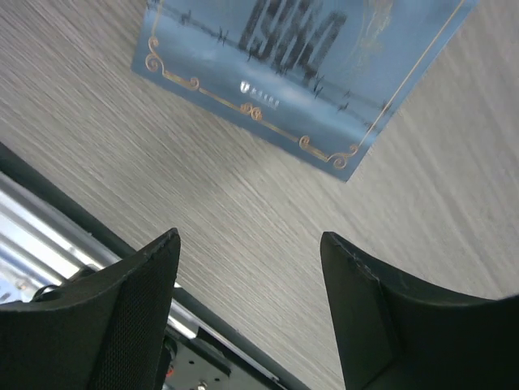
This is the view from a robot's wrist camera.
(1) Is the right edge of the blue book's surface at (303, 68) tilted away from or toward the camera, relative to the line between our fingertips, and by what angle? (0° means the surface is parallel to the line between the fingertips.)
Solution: 5 degrees toward
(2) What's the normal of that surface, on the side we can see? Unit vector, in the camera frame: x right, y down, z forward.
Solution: [-0.08, 0.48, -0.88]
